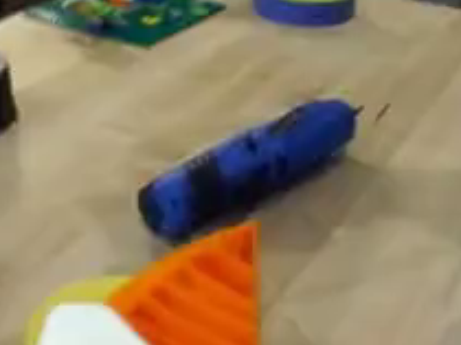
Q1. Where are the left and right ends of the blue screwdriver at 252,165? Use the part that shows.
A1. 145,221 and 359,109

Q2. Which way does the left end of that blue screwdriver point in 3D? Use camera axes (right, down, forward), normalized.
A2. [-0.72, 0.37, -0.59]

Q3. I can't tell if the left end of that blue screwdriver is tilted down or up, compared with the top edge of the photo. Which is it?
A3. Down.

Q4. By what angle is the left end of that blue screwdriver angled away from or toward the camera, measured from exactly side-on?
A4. Toward the camera by 39°.

